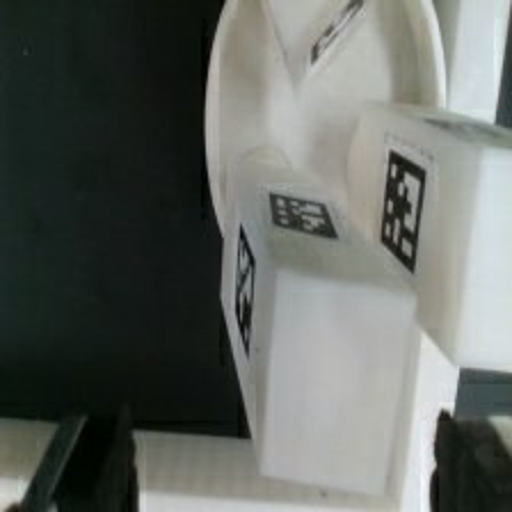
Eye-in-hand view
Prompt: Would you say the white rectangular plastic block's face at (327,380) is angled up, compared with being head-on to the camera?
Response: No.

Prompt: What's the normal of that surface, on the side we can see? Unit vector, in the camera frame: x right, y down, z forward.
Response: [0.01, 0.35, -0.94]

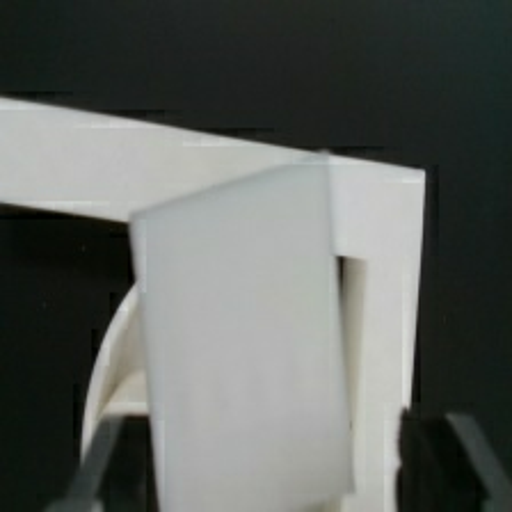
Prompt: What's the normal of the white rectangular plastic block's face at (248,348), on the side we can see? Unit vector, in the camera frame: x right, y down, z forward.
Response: [0.00, 0.10, -1.00]

